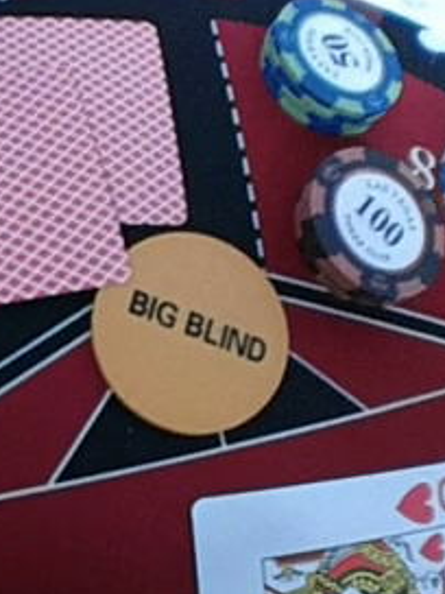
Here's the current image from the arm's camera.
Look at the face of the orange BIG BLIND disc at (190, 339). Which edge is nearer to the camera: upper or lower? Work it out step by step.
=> Normal (right, down, forward): x=0.33, y=-0.30, z=-0.89
Result: the lower edge
